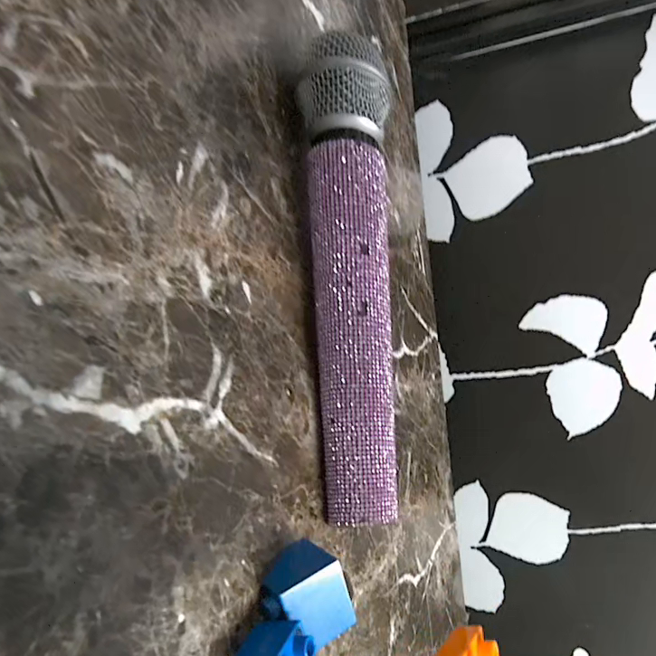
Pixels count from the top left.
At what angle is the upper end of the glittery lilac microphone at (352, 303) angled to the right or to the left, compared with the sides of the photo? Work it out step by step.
Ends: upper (339, 32); lower (363, 525)
Result: 3 degrees left
